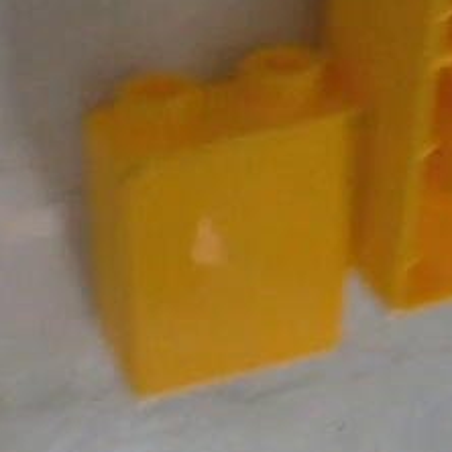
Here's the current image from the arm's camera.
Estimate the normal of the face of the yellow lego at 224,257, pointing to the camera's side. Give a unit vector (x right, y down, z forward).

x=0.38, y=0.51, z=-0.77

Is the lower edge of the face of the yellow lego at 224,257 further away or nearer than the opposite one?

further away

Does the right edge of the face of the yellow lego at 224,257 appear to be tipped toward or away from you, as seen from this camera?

away

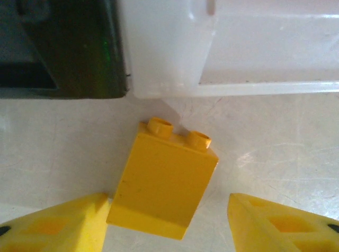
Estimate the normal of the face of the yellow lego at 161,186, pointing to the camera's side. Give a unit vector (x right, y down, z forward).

x=0.12, y=0.27, z=-0.95

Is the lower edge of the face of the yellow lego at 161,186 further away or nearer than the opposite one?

further away

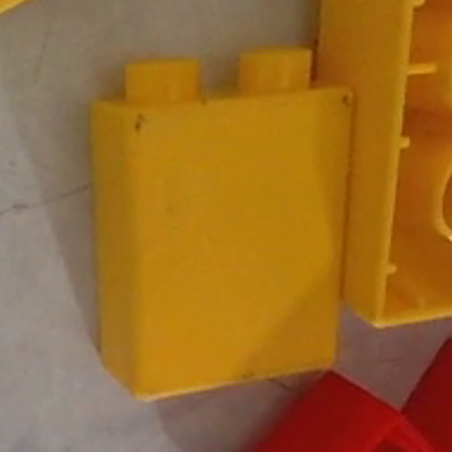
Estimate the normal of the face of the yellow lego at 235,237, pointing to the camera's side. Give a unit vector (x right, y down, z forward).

x=0.41, y=0.19, z=-0.89

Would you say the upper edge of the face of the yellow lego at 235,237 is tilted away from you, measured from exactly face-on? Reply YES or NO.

NO

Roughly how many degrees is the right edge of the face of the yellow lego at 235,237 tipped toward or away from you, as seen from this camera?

away by 25°

